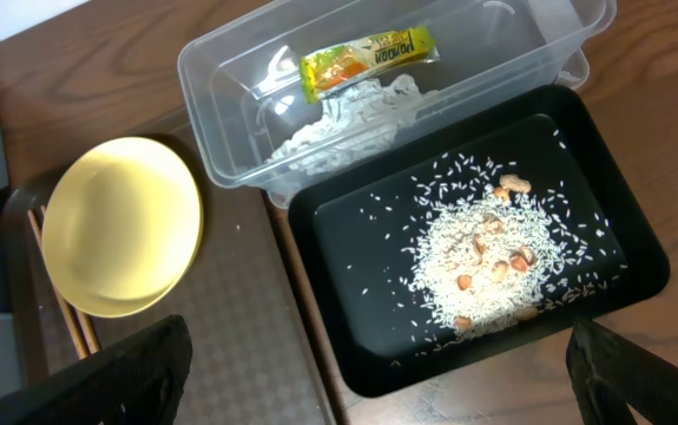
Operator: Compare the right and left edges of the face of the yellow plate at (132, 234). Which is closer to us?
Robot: Right.
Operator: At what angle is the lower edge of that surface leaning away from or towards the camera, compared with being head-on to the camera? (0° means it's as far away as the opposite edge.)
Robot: Towards by 7°.
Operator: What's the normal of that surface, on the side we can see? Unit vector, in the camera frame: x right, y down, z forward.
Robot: (-0.25, -0.14, -0.96)
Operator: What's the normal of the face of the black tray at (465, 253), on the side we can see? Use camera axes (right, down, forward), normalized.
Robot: (-0.26, -0.15, -0.95)
